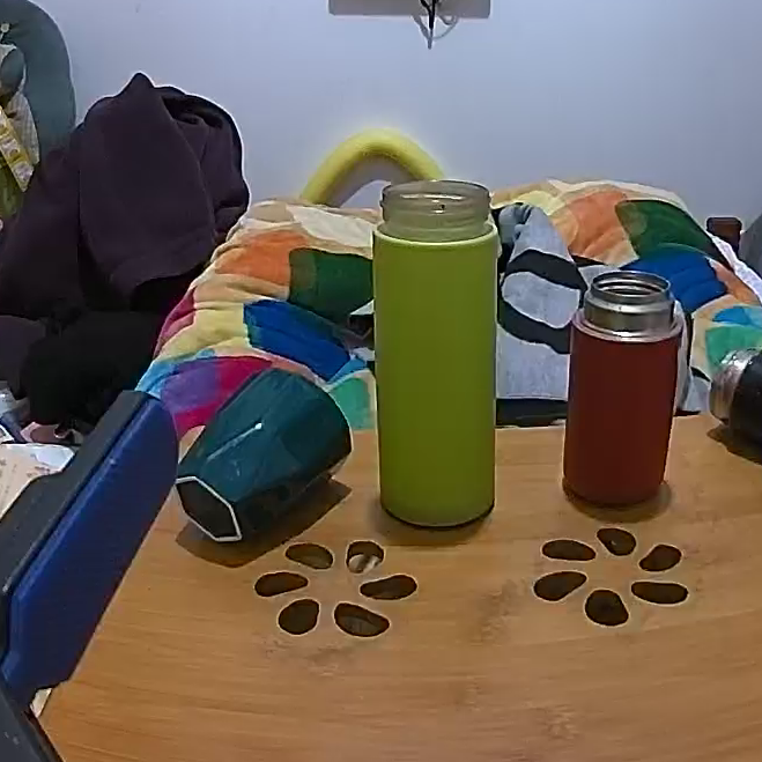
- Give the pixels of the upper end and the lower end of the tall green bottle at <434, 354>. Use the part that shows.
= <431, 181> and <439, 526>
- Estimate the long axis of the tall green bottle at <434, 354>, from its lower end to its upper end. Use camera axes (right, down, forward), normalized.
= [-0.04, -0.92, -0.38]
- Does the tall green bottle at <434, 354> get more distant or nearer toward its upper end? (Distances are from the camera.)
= nearer
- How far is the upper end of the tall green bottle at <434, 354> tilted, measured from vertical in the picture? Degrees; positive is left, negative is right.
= 1
